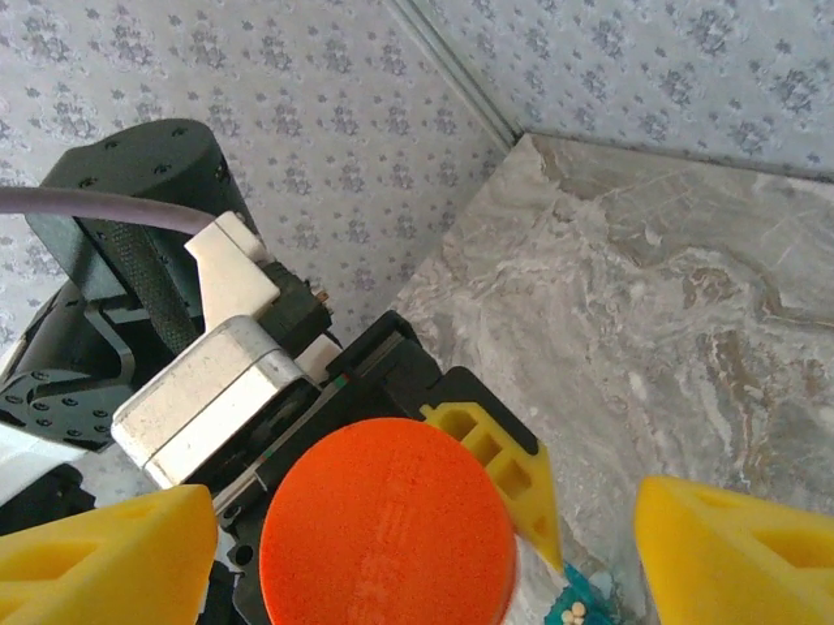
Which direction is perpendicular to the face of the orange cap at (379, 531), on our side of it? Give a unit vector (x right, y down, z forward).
[-0.10, -0.43, -0.90]
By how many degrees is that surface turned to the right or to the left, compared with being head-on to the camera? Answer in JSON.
{"direction": "left", "degrees": 9}
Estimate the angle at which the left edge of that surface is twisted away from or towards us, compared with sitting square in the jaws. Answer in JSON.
{"direction": "away", "degrees": 5}
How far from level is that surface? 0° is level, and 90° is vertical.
37°
